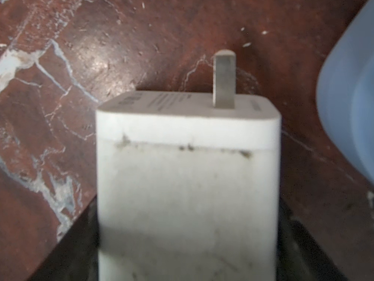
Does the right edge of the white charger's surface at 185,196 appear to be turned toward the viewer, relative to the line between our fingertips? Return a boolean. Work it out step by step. Normal (right, down, forward): x=-0.12, y=0.34, z=-0.93
Line between the fingertips: x=1.00, y=-0.01, z=0.02
Result: true
